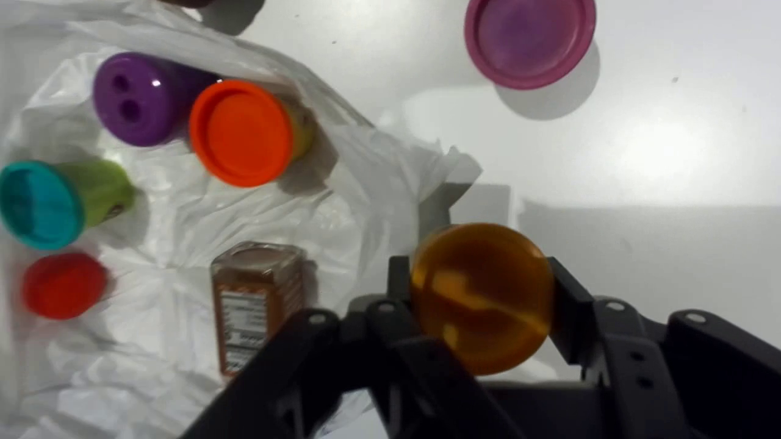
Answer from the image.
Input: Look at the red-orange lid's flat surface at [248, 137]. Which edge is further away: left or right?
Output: The left edge
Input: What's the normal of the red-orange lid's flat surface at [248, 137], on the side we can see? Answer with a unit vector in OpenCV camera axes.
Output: (-0.23, 0.28, -0.93)
